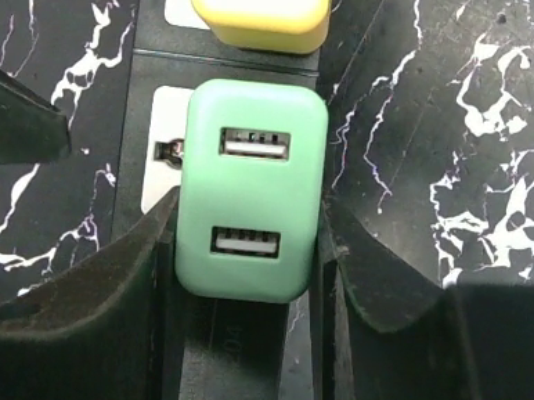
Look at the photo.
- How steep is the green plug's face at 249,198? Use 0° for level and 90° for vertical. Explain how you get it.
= Normal (right, down, forward): [-0.02, 0.15, -0.99]
Up: [-0.30, 0.19, -0.94]
Result: 16 deg
